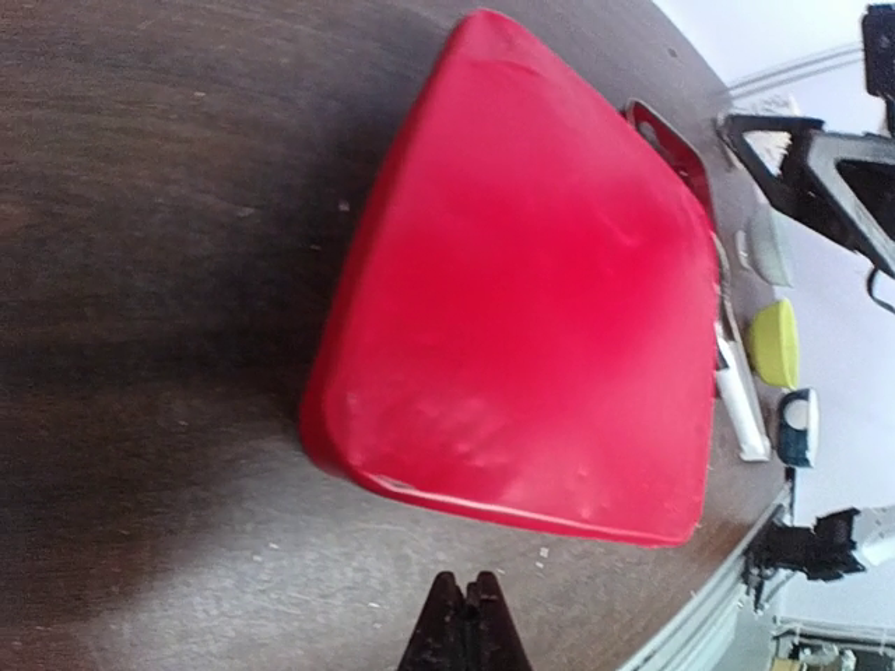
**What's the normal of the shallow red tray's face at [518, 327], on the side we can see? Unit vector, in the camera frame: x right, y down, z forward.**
x=0.57, y=-0.14, z=-0.81

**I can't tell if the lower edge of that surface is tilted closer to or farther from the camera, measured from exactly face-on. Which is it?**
Closer to the camera

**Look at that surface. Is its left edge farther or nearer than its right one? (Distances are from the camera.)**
Nearer

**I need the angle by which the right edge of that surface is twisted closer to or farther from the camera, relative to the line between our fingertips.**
Farther from the camera by 36°

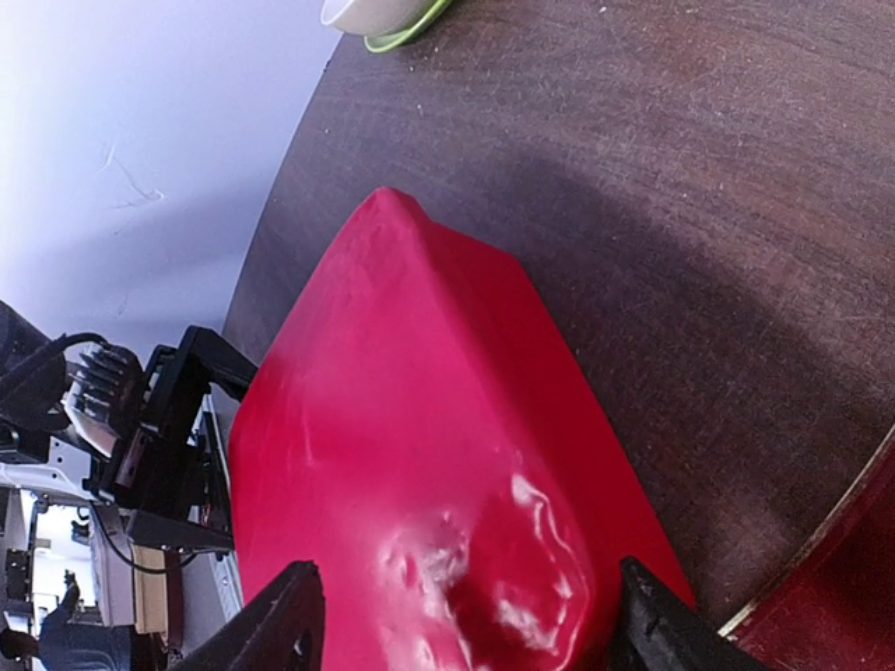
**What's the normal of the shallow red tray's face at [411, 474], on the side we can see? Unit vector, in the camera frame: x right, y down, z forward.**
x=-0.72, y=-0.26, z=-0.65

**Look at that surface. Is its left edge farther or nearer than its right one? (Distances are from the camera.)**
Farther

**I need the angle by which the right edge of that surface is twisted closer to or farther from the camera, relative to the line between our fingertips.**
Closer to the camera by 44°

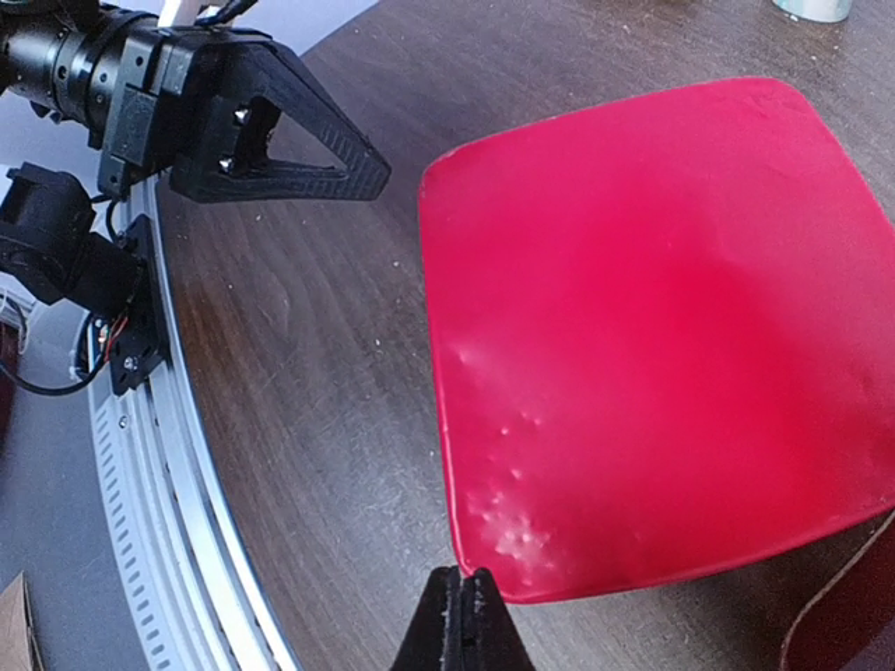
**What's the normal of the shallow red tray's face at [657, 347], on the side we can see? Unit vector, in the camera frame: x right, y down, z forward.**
x=-0.36, y=-0.37, z=-0.86

